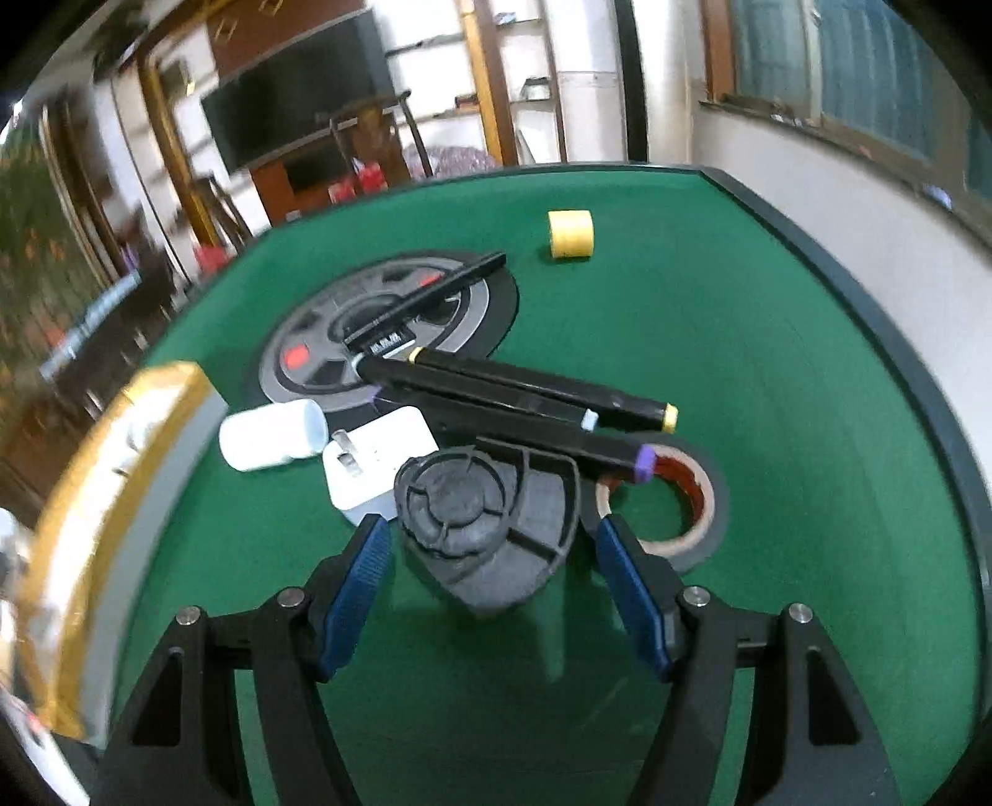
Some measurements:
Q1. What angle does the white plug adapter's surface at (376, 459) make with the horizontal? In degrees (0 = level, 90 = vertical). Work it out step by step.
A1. Normal (right, down, forward): x=-0.15, y=-0.67, z=-0.73
Up: x=-0.15, y=-0.67, z=-0.73
Result: 0°

